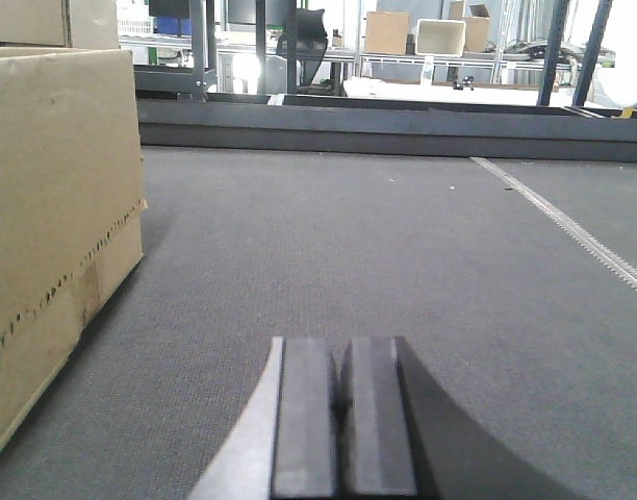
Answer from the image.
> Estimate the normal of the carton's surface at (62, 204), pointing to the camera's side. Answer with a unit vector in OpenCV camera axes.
[1.00, 0.04, 0.03]
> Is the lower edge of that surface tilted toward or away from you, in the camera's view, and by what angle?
5° away from me.
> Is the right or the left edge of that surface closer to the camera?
The left edge.
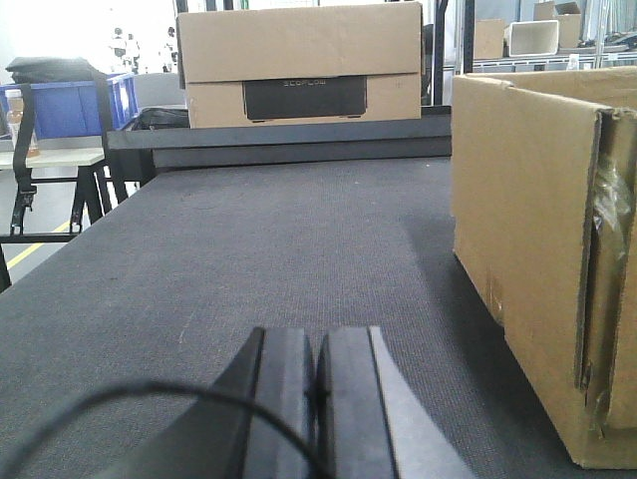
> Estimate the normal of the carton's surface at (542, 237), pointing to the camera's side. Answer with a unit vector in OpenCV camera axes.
[-0.99, 0.09, 0.07]
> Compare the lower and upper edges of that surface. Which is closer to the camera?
The upper edge.
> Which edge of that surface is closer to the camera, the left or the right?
The right edge.
